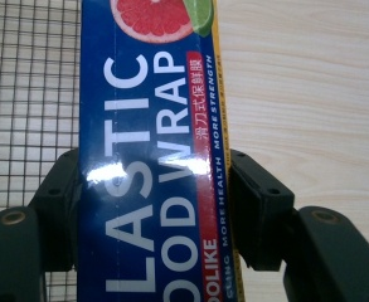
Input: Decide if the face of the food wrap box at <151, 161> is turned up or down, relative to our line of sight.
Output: up
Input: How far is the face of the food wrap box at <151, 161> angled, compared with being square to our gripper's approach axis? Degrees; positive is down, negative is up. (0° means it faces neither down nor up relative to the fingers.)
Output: -29
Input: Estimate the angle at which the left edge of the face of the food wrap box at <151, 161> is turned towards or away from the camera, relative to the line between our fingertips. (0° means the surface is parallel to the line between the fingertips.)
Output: 2° away
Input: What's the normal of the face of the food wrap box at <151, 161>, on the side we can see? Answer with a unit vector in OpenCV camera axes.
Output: (0.17, -0.20, -0.97)
